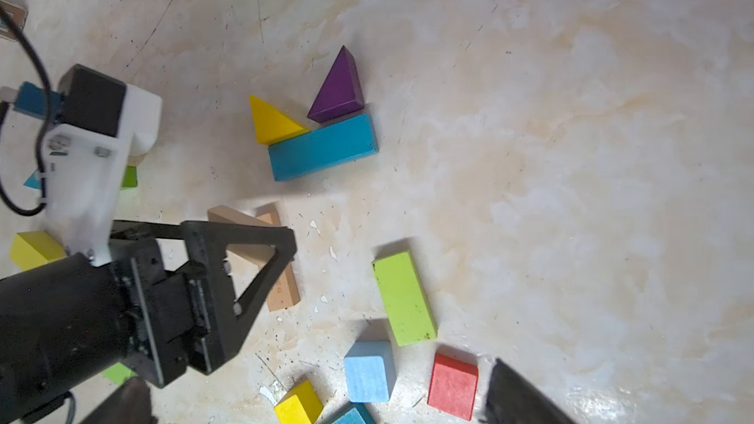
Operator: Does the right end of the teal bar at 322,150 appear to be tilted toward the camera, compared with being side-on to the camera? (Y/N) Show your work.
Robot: Ends: right 373,130; left 271,169
Axis, left to right (right, down, forward): x=0.94, y=-0.27, z=-0.21
Result: Y
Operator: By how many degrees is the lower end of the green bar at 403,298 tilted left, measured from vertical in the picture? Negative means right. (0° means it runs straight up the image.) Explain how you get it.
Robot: Ends: lower 417,344; upper 390,256
Result: -17
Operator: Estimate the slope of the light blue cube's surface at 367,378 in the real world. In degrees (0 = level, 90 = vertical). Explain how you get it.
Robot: Normal (right, down, forward): x=-0.22, y=0.00, z=-0.97
Up: x=-0.22, y=0.02, z=-0.98
Result: 1°.
